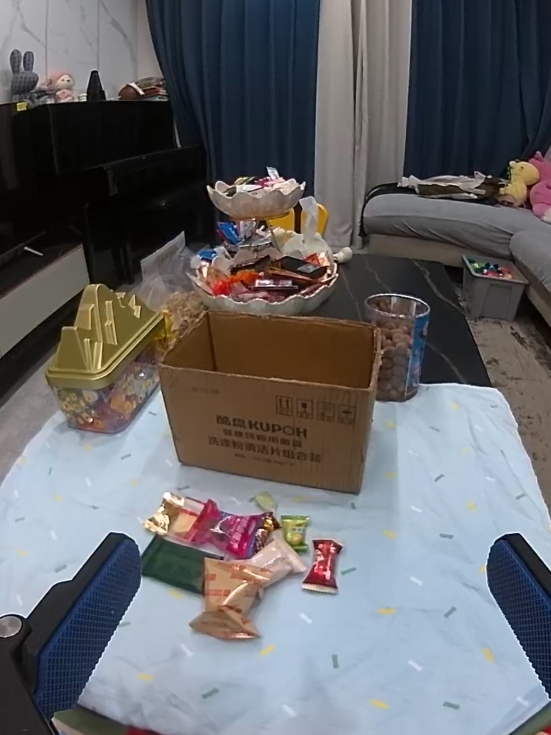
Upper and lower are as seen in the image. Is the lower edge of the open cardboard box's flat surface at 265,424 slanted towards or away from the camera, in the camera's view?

Away from the camera

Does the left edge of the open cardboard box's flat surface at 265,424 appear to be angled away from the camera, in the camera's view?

Yep

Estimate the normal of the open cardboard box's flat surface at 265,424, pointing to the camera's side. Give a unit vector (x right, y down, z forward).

[-0.28, 0.53, -0.80]

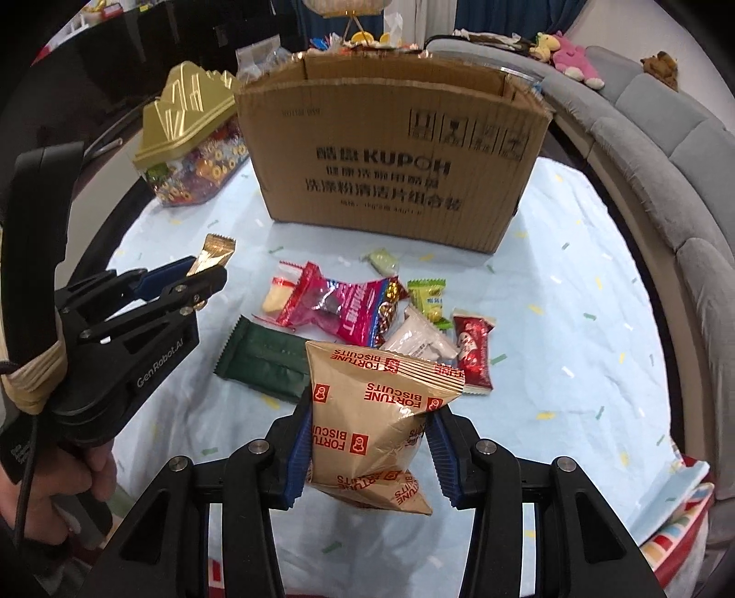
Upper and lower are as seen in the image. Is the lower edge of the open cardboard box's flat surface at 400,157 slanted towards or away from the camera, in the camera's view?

Away from the camera

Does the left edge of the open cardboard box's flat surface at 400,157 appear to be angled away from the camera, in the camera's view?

Yep

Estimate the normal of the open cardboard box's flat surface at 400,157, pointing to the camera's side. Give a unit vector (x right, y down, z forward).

[-0.23, 0.84, -0.49]

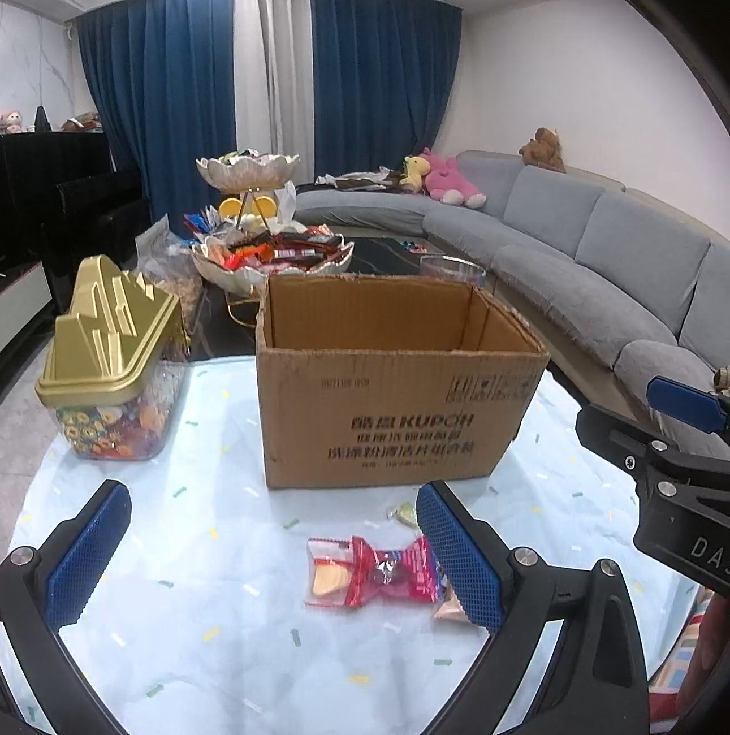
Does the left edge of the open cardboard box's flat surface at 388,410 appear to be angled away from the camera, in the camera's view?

Nope

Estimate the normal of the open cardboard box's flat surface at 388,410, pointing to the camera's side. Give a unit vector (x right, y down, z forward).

[0.17, 0.58, -0.80]

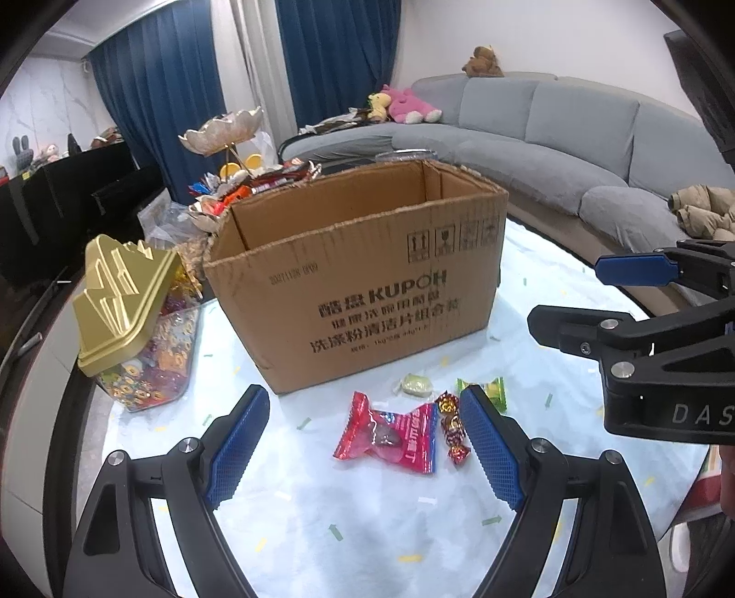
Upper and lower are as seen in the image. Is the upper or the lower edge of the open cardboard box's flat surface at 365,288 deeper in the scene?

The lower edge

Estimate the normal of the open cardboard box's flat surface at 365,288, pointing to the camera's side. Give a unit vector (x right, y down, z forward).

[0.28, 0.59, -0.76]

